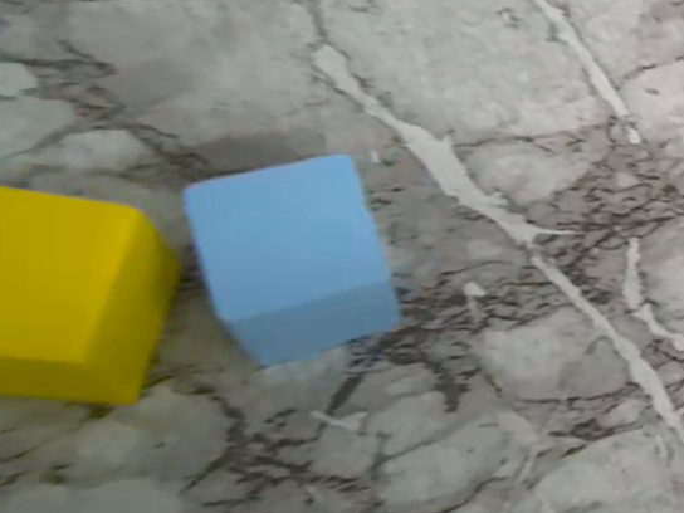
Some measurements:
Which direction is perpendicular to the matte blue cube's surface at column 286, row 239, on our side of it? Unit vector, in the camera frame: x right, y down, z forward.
(-0.10, -0.32, -0.94)
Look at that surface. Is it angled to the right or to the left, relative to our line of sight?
left
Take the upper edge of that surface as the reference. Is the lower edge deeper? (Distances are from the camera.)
nope
